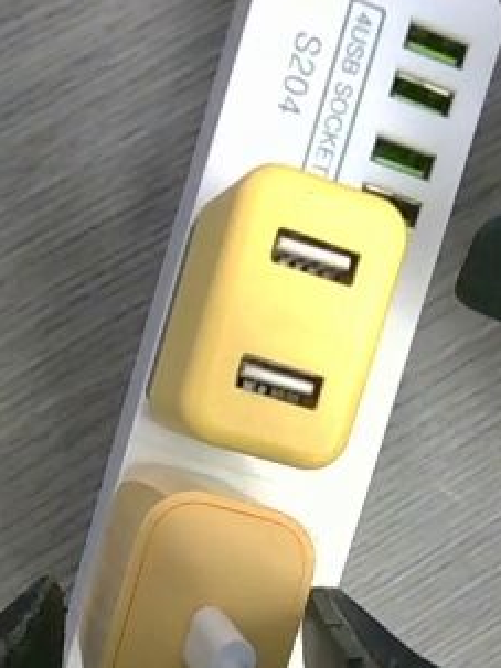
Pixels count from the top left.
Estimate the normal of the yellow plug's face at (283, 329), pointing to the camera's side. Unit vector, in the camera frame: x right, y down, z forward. x=0.22, y=-0.04, z=-0.98
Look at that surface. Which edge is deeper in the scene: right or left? Right.
